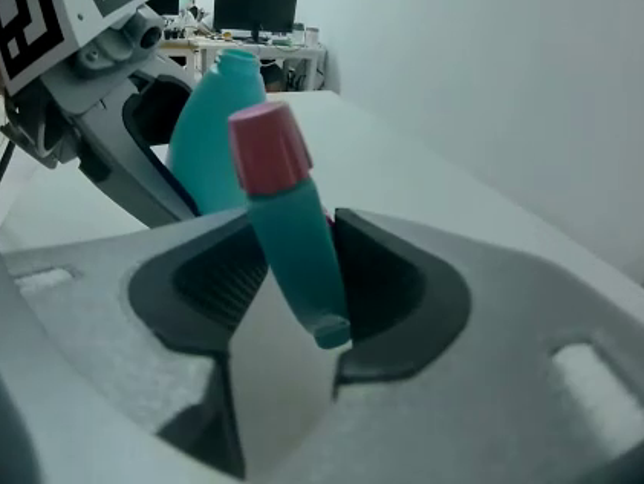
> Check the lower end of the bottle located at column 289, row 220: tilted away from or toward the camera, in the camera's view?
away from the camera
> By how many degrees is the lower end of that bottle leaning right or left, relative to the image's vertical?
19° right
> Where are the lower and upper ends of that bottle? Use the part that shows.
column 337, row 346 and column 254, row 105
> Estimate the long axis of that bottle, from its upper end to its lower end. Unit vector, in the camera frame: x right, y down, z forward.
[0.24, 0.76, 0.60]
